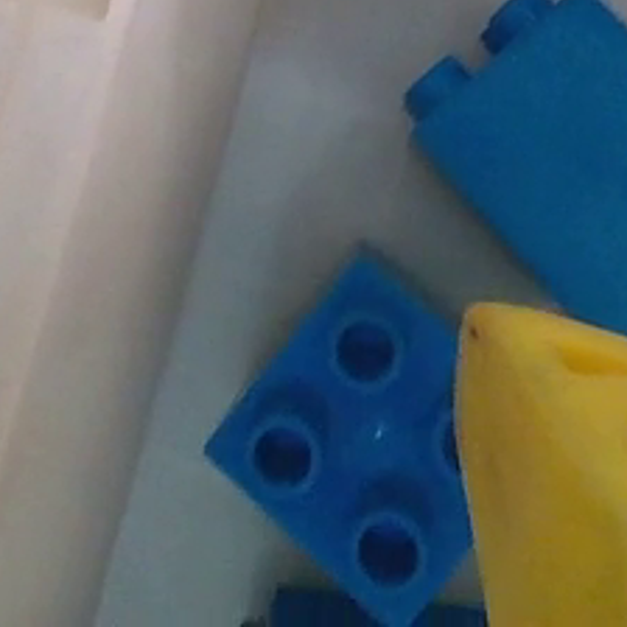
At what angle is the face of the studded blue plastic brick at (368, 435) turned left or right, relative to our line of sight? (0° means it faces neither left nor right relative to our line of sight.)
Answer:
Right by 3 degrees
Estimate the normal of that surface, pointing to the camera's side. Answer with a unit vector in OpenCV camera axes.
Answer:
(0.00, 0.02, -1.00)
